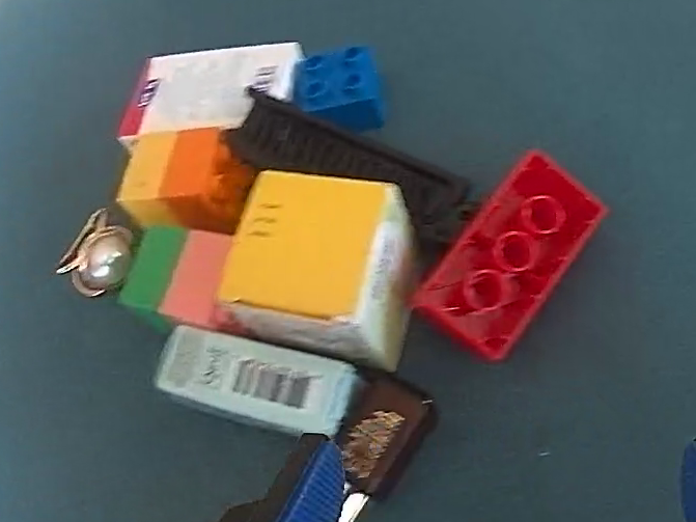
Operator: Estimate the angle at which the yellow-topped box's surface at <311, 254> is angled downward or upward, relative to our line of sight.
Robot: up by 25°
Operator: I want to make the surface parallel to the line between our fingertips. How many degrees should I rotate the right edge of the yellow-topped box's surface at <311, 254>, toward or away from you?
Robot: turn it away from me by 2°
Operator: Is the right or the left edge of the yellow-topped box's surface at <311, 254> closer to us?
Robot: right
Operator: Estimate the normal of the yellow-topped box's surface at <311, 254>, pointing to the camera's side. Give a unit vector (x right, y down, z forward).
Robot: [-0.25, -0.40, -0.88]
